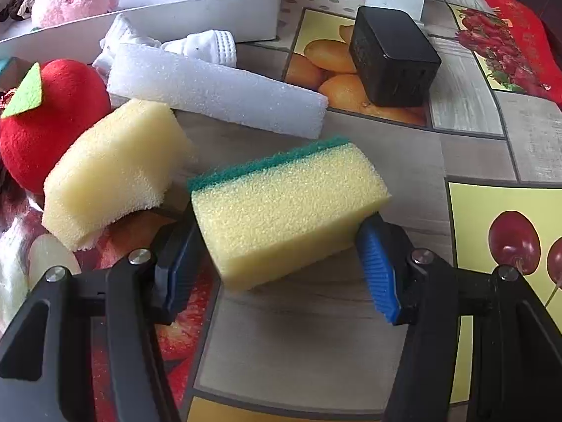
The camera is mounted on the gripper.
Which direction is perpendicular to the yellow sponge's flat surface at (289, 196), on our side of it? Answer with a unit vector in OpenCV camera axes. [0.08, -0.36, -0.93]
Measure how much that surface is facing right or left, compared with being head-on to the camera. right by 7°
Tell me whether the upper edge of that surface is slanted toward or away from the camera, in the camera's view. away from the camera
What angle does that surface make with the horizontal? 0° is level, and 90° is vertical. 2°
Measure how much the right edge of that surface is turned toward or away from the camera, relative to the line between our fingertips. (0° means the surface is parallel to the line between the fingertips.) away from the camera by 5°
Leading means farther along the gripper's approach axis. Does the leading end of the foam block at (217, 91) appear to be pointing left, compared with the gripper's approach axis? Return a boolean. false
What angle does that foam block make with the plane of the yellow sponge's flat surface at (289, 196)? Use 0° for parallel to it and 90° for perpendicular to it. 23°
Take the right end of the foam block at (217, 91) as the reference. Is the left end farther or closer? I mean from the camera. closer
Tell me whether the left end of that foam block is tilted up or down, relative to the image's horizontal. up
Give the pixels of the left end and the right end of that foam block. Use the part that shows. (112, 63) and (323, 121)
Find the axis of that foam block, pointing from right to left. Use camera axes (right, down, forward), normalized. [-0.88, -0.10, -0.46]
